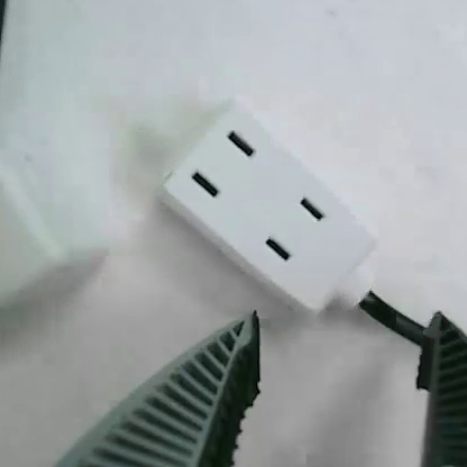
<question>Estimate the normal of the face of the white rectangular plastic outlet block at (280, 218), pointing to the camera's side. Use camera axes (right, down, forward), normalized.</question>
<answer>x=0.05, y=-0.04, z=-1.00</answer>
